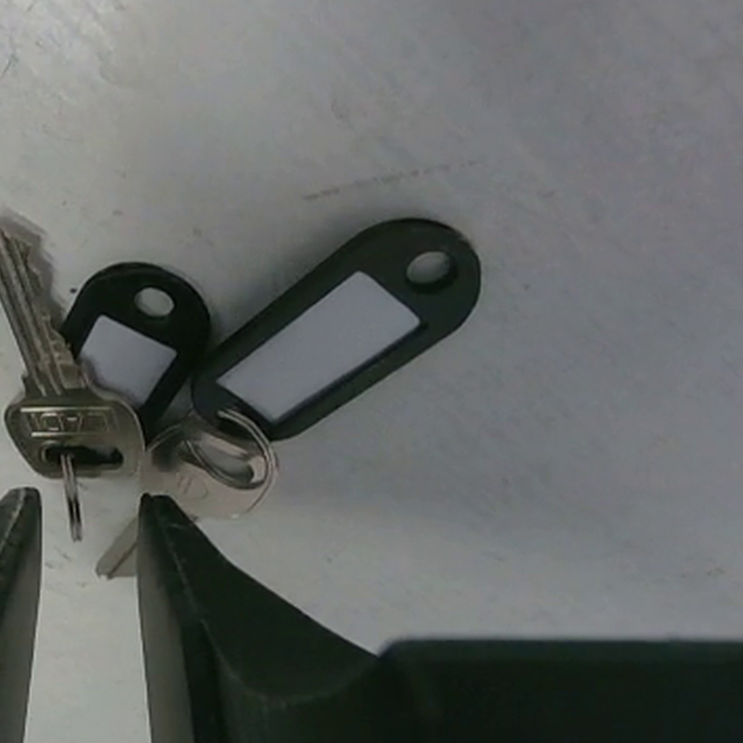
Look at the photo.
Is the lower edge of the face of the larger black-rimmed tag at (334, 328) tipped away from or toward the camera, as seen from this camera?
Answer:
away from the camera
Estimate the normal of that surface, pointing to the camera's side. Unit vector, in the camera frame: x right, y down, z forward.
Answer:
(0.07, 0.65, -0.76)
